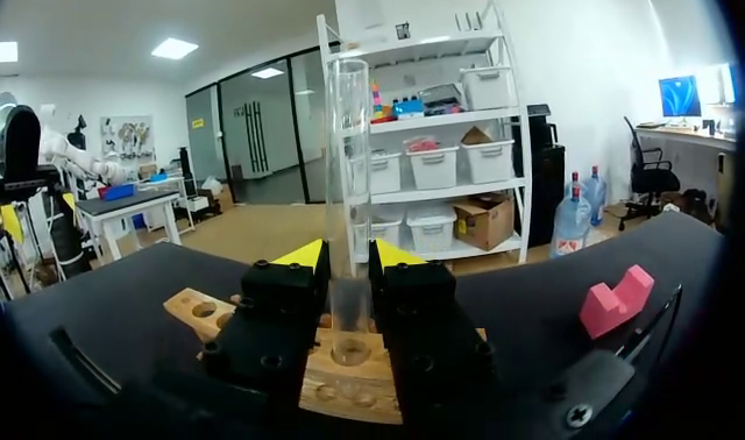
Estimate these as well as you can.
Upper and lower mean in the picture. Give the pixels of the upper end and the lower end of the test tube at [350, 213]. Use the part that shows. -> [350, 58] and [351, 364]
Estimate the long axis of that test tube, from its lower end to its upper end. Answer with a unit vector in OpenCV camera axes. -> x=-0.01, y=-0.99, z=-0.12
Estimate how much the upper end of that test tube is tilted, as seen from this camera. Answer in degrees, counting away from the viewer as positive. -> -8
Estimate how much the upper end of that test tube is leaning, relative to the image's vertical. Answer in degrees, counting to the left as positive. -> 0
